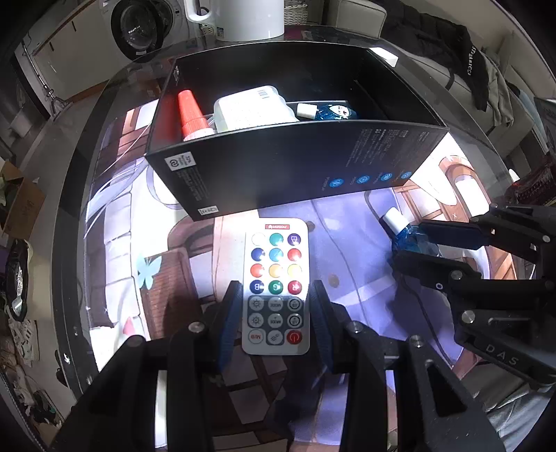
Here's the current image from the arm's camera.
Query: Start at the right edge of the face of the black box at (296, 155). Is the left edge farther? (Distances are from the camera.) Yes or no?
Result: No.
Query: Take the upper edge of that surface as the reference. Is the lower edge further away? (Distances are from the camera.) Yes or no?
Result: Yes.
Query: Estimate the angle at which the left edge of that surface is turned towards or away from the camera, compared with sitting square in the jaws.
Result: 12° towards.
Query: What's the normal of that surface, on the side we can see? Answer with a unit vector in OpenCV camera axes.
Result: (0.21, 0.90, -0.37)
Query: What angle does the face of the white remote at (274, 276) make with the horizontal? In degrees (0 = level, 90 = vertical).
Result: 2°.
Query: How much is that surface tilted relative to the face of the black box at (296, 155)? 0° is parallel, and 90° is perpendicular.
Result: 88°.
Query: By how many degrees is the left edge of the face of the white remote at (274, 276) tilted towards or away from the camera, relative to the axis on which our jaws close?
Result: 1° away.
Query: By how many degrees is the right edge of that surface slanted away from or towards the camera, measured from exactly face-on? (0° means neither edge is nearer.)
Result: 0°.
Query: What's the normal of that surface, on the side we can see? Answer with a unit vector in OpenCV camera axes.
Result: (0.01, -0.35, -0.94)
